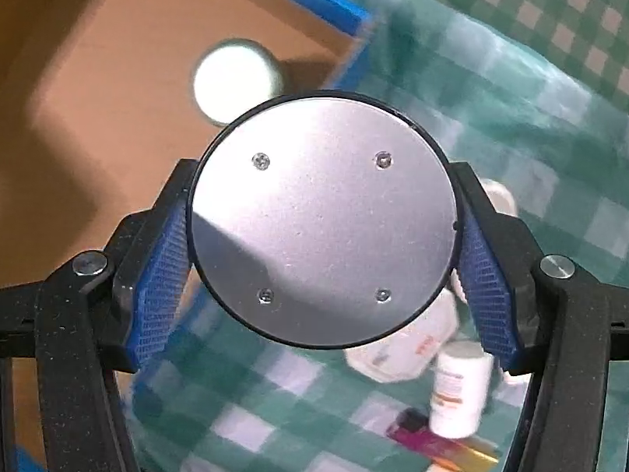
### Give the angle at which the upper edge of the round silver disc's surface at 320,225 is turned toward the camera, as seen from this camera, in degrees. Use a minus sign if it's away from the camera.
15

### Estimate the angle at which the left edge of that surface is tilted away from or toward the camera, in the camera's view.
Away from the camera by 1°

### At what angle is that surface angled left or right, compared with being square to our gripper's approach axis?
Left by 1°

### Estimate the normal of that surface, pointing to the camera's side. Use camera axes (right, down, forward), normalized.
x=-0.03, y=0.28, z=-0.96

